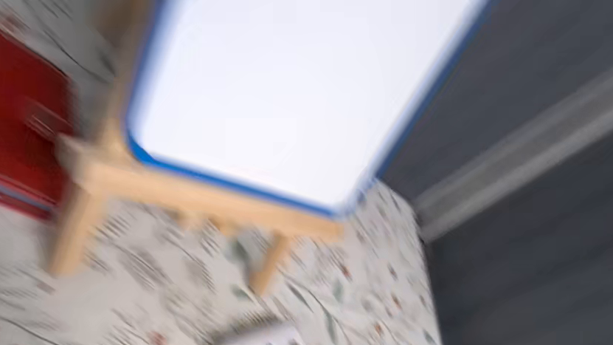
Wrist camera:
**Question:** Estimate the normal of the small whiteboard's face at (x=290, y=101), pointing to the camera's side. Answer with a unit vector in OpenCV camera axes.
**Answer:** x=0.57, y=0.54, z=-0.62

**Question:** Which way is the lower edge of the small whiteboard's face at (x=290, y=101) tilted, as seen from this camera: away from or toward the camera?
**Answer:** Away

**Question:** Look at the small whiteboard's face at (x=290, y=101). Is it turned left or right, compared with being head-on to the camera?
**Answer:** Right

